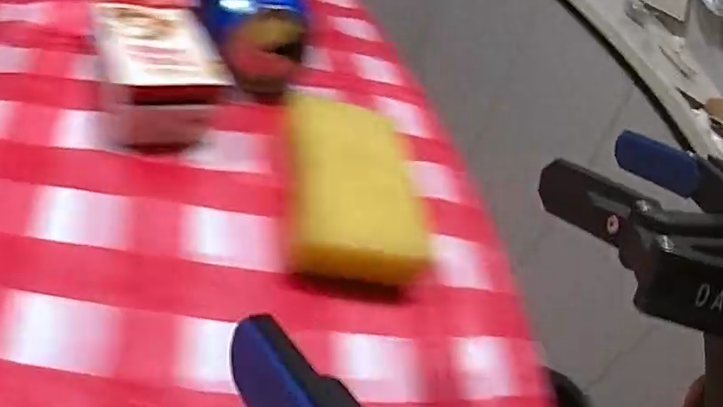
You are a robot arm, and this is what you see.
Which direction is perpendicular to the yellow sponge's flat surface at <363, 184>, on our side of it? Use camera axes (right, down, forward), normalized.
(0.41, -0.66, -0.63)
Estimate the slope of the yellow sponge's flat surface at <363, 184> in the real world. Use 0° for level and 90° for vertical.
2 degrees
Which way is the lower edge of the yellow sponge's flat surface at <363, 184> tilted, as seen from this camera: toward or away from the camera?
toward
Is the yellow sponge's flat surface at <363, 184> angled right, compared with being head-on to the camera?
yes
